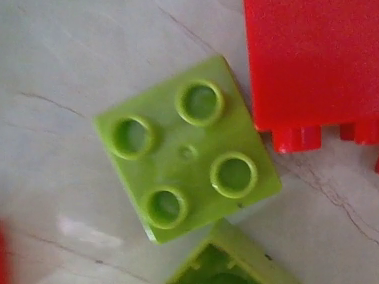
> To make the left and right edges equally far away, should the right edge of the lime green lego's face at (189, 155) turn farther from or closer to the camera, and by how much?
Turn it farther from the camera by 11 degrees
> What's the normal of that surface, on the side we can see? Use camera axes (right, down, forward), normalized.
[-0.19, -0.05, -0.98]
